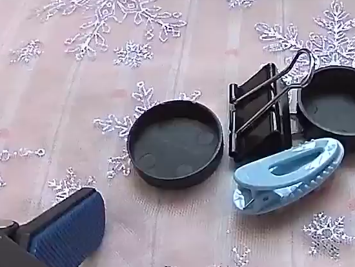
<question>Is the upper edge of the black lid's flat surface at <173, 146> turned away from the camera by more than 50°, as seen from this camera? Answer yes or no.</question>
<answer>No.</answer>
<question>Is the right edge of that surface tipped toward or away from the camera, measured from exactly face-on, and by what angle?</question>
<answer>Toward the camera by 10°.</answer>
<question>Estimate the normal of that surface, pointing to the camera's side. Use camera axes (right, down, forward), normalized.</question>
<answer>(-0.14, -0.58, -0.80)</answer>
